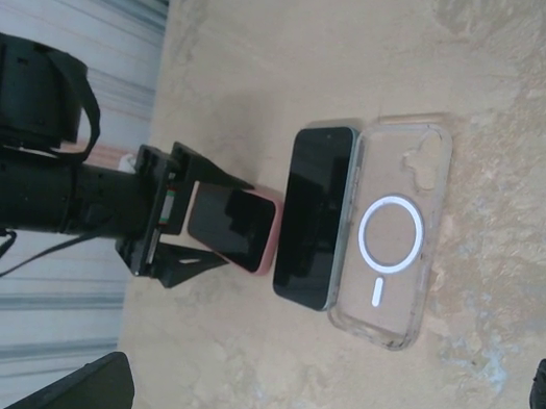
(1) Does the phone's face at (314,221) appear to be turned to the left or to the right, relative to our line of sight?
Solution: left
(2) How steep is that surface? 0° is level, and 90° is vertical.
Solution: 1°
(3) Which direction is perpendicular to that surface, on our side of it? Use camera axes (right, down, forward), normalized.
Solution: x=-0.77, y=-0.14, z=-0.62
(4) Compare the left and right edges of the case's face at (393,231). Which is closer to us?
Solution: right
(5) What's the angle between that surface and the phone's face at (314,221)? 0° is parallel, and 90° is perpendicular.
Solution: 1°
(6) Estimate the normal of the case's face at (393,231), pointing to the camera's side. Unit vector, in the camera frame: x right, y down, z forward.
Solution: x=-0.77, y=-0.16, z=-0.61
